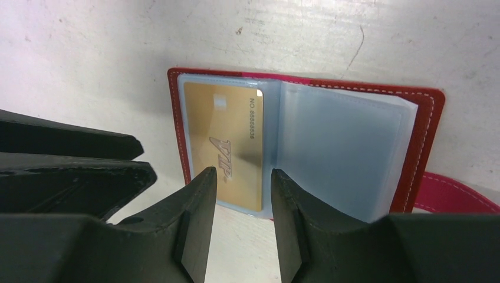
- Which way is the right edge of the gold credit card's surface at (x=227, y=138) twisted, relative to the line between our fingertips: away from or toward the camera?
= toward the camera
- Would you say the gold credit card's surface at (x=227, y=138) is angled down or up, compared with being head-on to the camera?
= down
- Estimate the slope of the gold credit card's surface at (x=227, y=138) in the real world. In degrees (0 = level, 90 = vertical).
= 1°
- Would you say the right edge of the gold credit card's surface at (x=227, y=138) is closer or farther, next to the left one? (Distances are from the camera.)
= closer
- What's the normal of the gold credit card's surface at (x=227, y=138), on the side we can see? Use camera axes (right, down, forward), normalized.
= x=-0.45, y=0.38, z=-0.81
